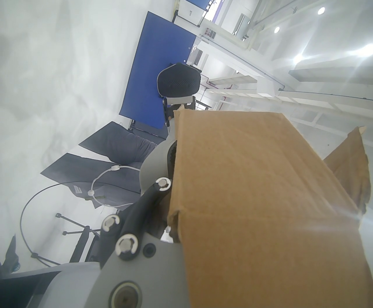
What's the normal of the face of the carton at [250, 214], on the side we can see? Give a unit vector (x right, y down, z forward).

(0.05, -0.63, -0.77)

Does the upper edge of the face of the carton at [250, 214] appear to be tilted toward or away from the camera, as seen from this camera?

Away

